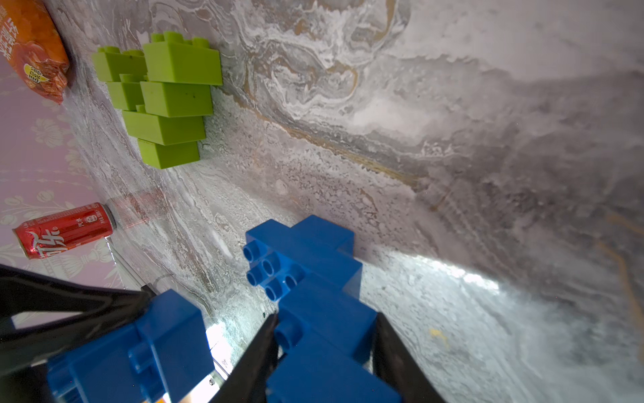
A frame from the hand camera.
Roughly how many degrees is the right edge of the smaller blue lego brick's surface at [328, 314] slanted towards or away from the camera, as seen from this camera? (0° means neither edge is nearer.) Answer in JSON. {"direction": "away", "degrees": 5}
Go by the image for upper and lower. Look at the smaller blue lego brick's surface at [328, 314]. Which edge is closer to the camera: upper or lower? lower
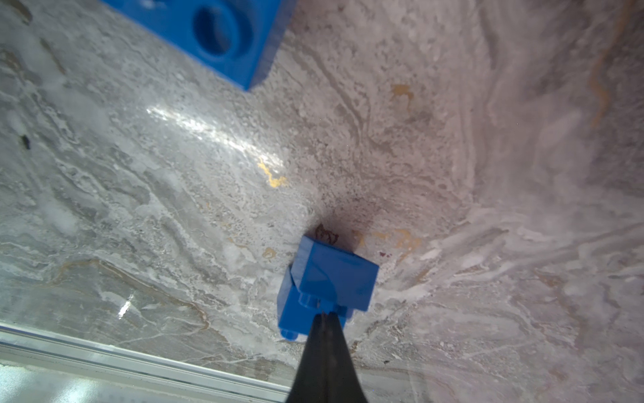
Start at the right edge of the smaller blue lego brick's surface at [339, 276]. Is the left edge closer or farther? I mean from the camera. closer
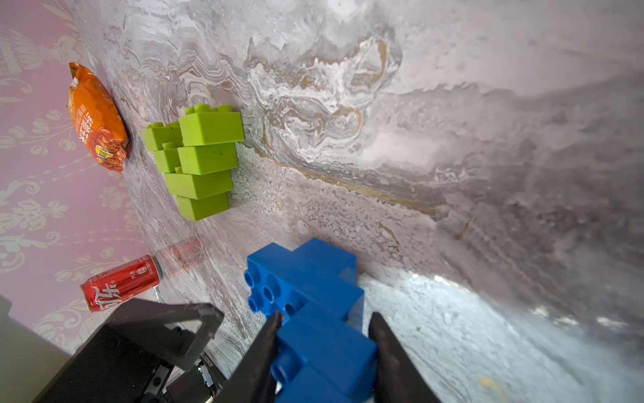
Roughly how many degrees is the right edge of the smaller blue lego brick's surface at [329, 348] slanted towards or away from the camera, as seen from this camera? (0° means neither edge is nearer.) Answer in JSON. {"direction": "towards", "degrees": 2}
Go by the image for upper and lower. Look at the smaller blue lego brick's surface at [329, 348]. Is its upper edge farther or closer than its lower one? farther
